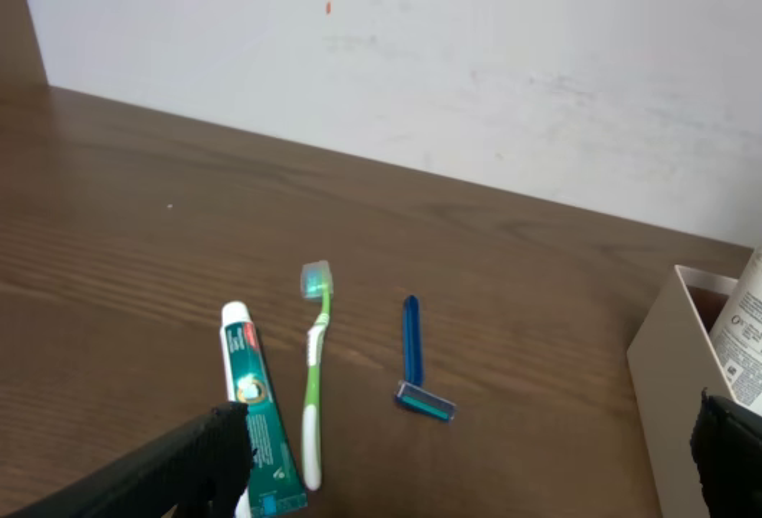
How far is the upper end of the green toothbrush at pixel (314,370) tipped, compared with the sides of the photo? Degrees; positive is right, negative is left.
4
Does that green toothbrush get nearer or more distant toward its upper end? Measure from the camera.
more distant
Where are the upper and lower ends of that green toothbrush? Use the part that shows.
(322,261) and (306,490)
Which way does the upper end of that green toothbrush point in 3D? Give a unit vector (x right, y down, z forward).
(-0.06, -0.57, 0.82)
